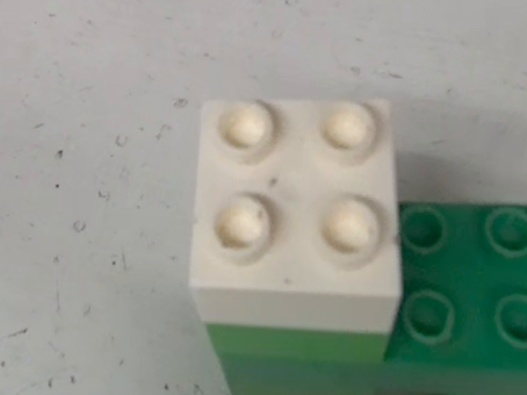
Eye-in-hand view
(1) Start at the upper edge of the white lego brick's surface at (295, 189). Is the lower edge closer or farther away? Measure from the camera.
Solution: Closer.
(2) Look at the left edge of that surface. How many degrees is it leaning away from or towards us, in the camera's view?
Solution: 2 degrees away from us.
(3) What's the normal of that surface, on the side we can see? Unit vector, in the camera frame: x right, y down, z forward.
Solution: x=-0.06, y=-0.39, z=-0.92
